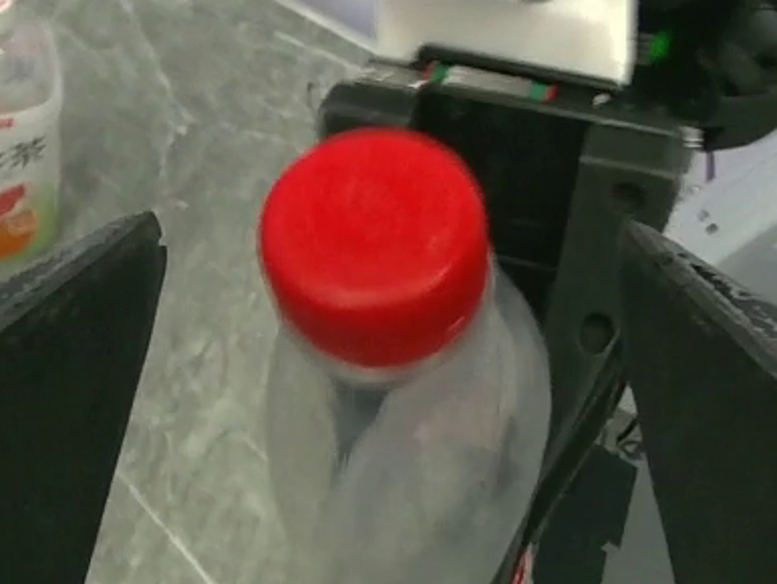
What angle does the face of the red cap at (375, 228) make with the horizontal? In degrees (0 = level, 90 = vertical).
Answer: 17 degrees
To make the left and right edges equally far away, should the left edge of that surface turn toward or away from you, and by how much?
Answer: turn it 1 degree away from me
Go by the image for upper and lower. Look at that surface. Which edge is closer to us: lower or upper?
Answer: the lower edge
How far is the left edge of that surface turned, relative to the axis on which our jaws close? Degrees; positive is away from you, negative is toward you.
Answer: -3
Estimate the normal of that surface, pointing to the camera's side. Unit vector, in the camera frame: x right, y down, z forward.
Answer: [0.02, -0.41, -0.91]
